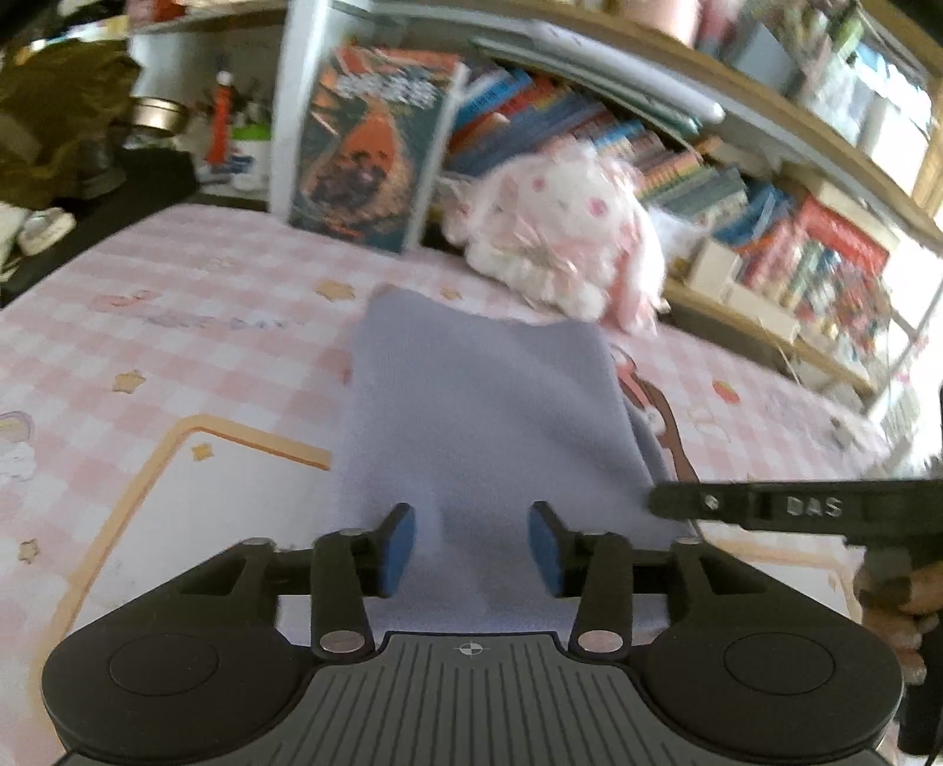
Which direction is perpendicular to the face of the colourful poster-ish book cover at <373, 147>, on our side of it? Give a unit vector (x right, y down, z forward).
(-0.30, 0.34, -0.89)
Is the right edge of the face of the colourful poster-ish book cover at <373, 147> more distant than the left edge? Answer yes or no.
No
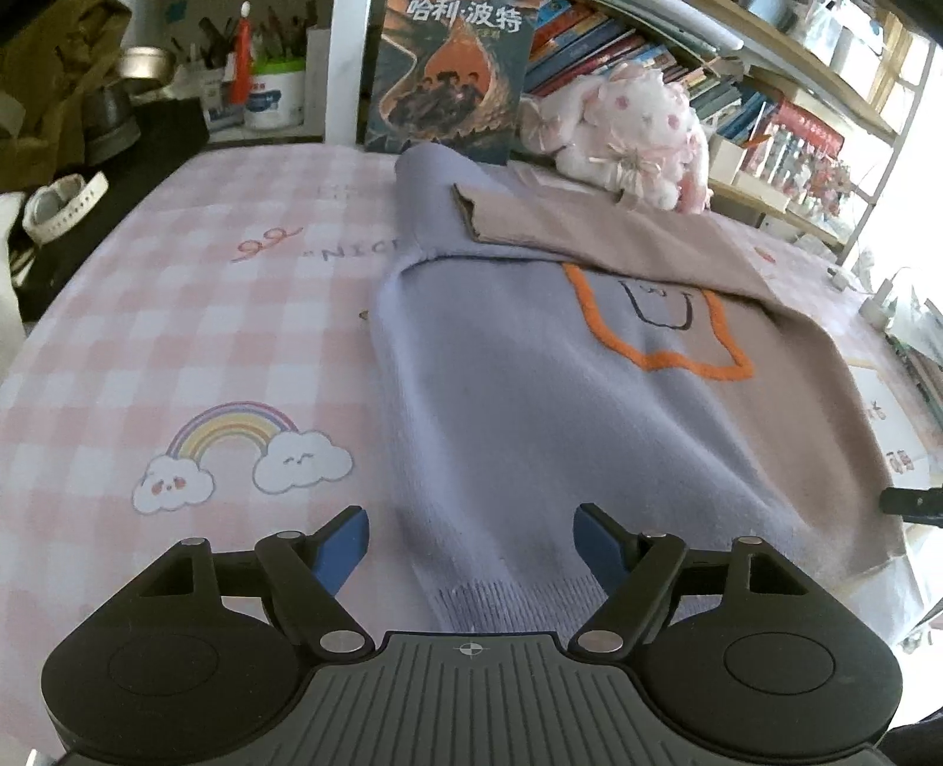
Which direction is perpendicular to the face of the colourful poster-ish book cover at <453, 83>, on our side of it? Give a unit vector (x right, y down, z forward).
(-0.05, 0.55, -0.83)
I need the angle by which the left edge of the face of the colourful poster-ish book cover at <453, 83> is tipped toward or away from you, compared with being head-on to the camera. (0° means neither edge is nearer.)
5 degrees away
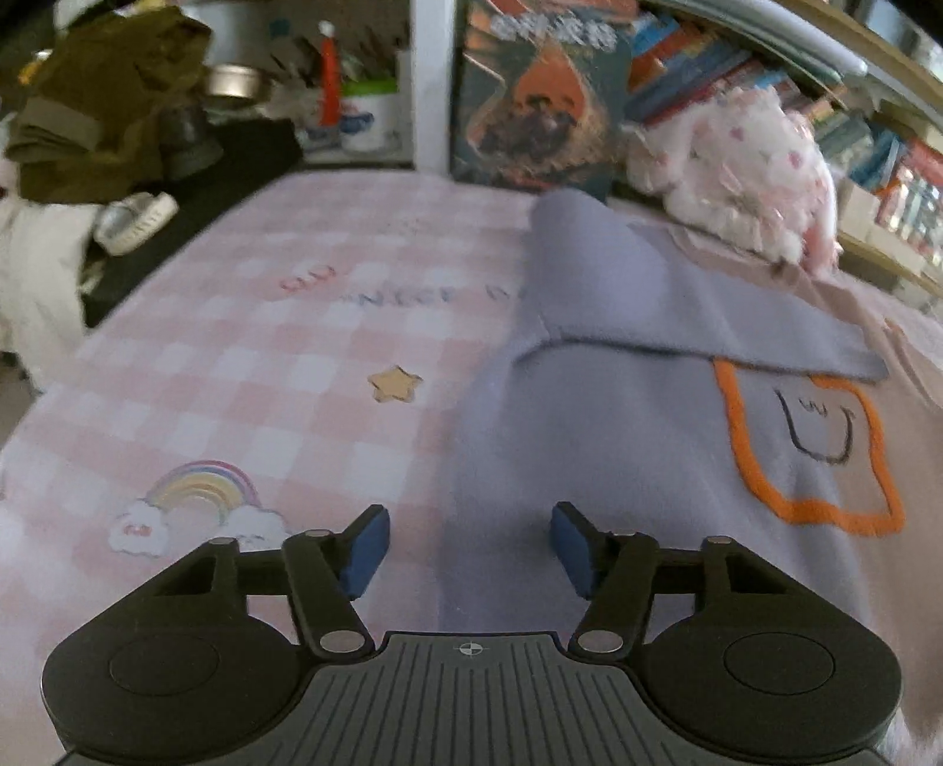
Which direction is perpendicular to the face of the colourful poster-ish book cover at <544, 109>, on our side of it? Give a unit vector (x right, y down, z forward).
(-0.36, 0.47, -0.81)
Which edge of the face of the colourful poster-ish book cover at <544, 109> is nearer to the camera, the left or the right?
Right
